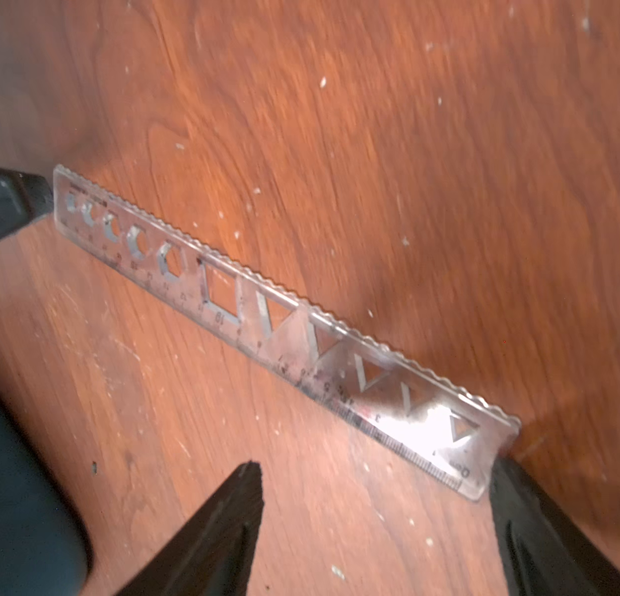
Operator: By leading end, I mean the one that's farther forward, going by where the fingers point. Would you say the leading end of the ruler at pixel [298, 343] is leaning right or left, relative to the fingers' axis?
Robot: left
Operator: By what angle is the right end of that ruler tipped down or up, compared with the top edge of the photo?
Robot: down by 32 degrees
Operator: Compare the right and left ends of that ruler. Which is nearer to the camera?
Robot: the right end
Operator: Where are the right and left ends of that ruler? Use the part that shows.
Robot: [504, 471] and [43, 183]
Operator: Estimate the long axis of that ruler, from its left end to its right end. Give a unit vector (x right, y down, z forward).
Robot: x=0.78, y=0.43, z=-0.45
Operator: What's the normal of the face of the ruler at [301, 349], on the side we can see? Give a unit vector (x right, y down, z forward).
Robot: x=-0.57, y=0.21, z=-0.79
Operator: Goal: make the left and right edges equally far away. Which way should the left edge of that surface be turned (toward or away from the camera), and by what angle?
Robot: turn it toward the camera by 38 degrees
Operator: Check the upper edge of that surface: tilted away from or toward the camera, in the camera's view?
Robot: toward the camera
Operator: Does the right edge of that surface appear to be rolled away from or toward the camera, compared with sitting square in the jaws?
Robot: toward the camera
